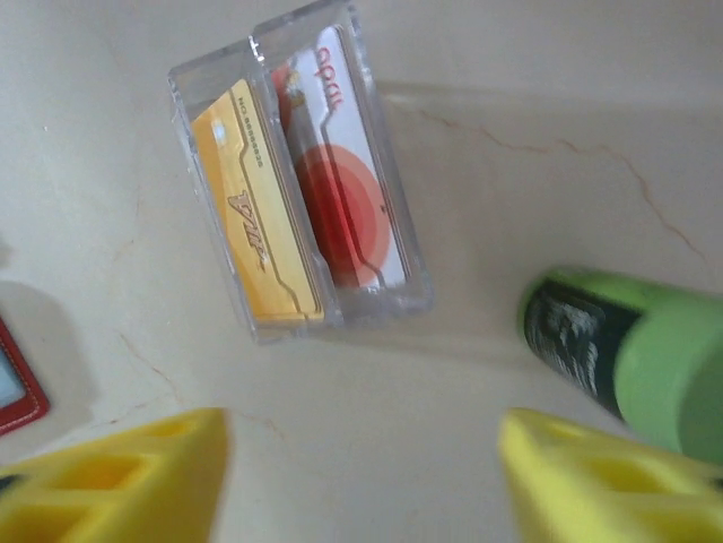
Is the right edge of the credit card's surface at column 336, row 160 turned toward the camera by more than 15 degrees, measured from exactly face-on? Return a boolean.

True

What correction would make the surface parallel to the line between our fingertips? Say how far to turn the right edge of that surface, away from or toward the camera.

Turn it 30 degrees away from the camera

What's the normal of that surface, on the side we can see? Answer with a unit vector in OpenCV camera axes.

x=-0.51, y=0.27, z=-0.82

